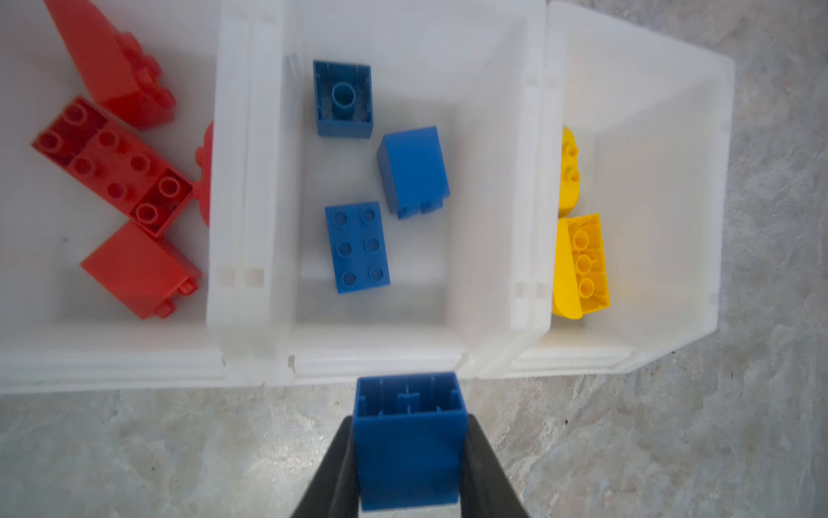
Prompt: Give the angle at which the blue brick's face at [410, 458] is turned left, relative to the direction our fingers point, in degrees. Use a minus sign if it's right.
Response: -3

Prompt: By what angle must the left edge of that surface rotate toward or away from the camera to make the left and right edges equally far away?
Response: turn it 7° away from the camera

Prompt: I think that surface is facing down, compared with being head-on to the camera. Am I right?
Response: yes

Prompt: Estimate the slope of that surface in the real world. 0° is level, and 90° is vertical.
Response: 17°

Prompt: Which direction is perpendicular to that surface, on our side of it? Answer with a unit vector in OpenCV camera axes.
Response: [0.09, 0.26, -0.96]

